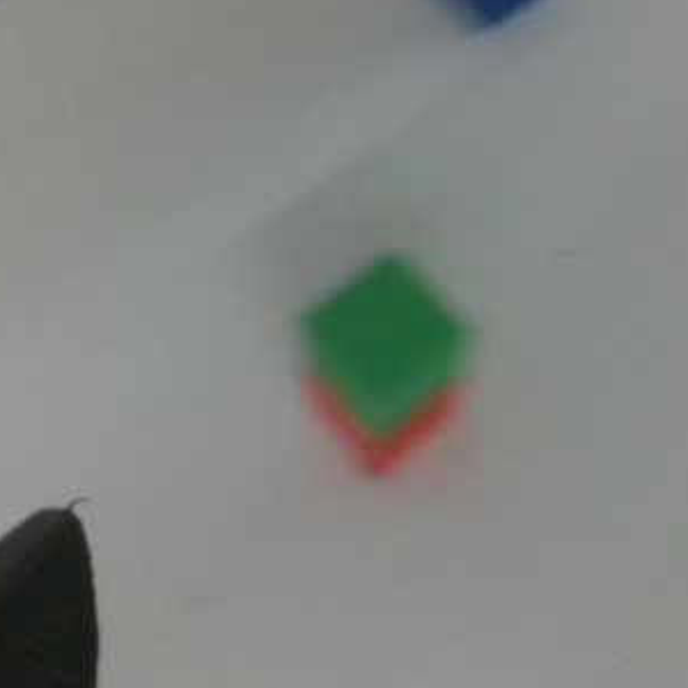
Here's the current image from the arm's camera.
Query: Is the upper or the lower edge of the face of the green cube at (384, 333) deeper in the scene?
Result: the upper edge
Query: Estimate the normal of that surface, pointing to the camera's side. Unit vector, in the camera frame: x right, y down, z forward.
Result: x=0.00, y=-0.36, z=-0.93
